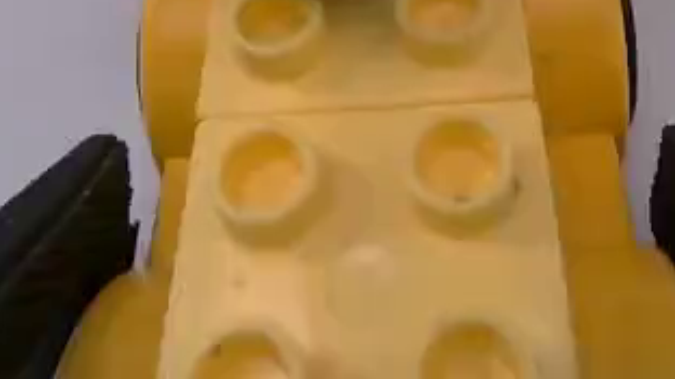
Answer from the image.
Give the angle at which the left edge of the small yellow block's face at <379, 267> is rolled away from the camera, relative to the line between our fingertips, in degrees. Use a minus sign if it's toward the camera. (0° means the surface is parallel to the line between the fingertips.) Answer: 2
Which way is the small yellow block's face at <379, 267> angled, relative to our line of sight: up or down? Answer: Up
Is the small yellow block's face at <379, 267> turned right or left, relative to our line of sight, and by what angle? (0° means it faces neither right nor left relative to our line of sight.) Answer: 4 degrees left
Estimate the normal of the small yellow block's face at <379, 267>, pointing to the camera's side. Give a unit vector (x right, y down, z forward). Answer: (-0.11, -0.38, -0.92)
